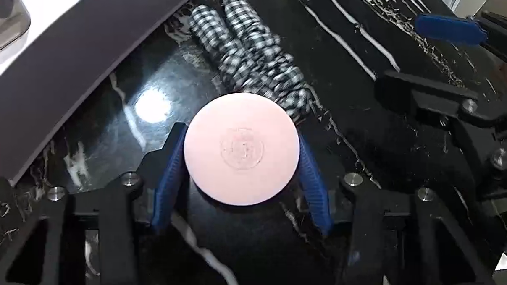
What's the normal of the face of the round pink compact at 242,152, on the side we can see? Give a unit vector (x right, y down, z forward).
x=0.08, y=-0.05, z=-1.00
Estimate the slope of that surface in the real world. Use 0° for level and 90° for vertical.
14°
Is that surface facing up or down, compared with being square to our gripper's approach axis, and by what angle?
up by 36°
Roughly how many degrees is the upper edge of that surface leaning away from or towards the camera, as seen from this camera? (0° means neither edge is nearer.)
away from the camera by 1°
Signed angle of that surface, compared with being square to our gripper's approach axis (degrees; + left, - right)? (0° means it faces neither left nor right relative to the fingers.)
-1
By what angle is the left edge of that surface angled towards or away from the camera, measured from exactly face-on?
towards the camera by 2°
